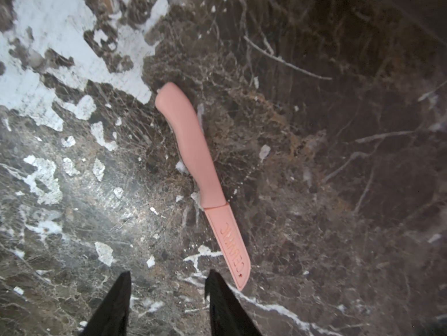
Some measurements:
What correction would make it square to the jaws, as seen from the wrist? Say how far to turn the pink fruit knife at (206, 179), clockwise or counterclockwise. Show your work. Ends: upper (167, 83); lower (248, 287)
Axis, lower to upper (right, down, forward): x=-0.32, y=-0.85, z=-0.42
Fingers: x=-0.24, y=-0.42, z=0.87
Result: Turn it 25° clockwise.
